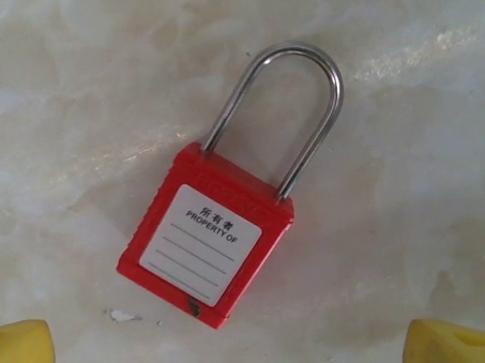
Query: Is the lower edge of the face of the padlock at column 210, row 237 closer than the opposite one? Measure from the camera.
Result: no
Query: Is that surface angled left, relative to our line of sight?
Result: yes
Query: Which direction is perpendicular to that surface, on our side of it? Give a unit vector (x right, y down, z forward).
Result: [-0.09, 0.23, -0.97]
